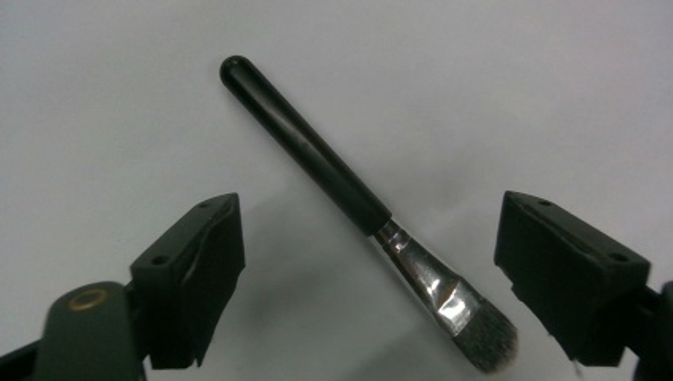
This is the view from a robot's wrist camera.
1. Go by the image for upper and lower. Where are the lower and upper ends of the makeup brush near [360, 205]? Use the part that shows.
[508, 363] and [225, 60]
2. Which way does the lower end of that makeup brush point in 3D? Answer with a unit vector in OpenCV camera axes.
[0.68, 0.73, 0.06]
